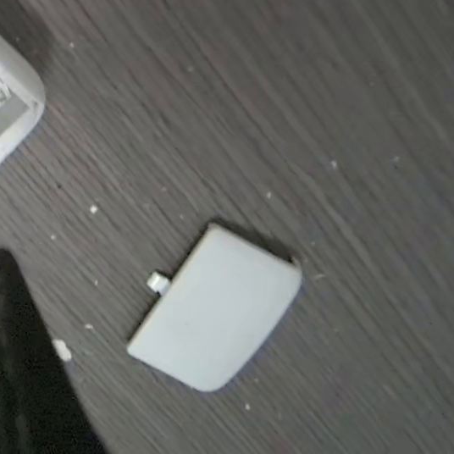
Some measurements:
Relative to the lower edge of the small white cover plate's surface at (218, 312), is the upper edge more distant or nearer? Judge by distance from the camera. nearer
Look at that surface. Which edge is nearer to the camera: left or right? left
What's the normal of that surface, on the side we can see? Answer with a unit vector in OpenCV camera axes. (0.33, 0.60, -0.73)
